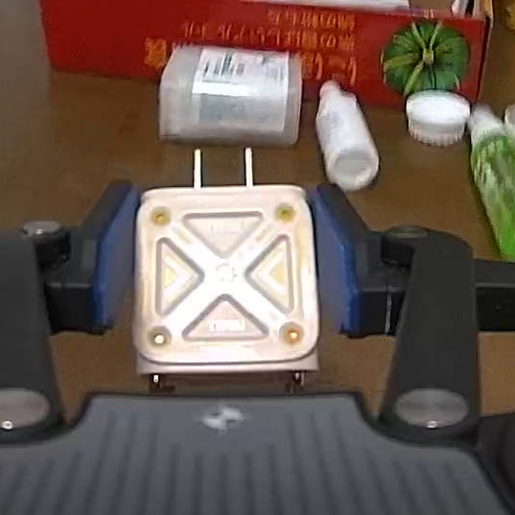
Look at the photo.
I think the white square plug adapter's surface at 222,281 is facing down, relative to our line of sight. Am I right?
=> no
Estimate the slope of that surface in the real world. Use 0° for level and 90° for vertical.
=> 22°
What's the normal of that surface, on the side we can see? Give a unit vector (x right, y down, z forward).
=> [0.01, -0.51, -0.86]
